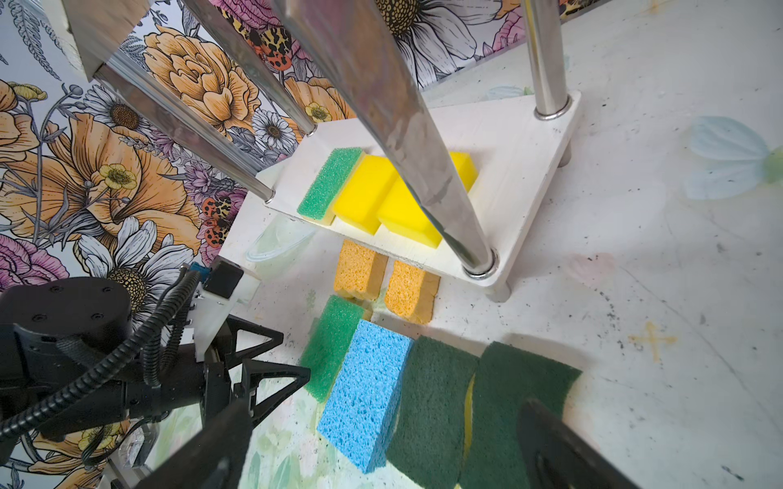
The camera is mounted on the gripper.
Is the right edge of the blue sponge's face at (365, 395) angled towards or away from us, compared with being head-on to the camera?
towards
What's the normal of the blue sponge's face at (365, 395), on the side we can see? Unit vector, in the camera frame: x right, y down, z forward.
x=-0.53, y=-0.48, z=-0.70
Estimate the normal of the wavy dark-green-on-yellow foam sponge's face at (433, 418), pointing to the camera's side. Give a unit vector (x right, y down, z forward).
x=-0.49, y=-0.47, z=-0.73
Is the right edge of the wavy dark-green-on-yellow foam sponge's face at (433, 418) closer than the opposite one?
yes
